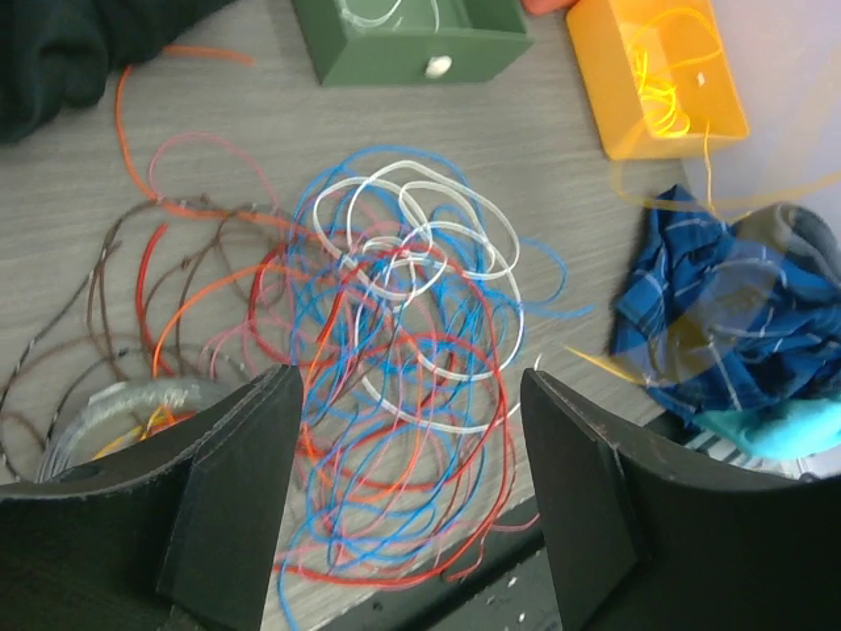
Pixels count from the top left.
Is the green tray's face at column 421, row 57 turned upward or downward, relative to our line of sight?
Down
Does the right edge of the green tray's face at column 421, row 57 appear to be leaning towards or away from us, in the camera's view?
Away
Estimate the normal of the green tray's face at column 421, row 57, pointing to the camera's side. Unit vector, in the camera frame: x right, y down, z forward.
(0.33, 0.94, -0.01)
